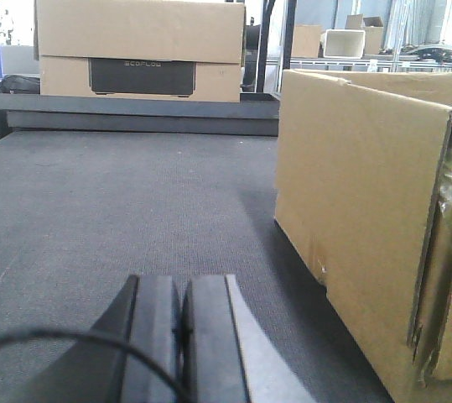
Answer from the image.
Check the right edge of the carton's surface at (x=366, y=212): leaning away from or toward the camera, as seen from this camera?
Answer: Toward the camera
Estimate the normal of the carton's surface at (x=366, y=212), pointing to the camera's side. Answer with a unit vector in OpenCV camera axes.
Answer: x=-0.99, y=0.05, z=-0.15
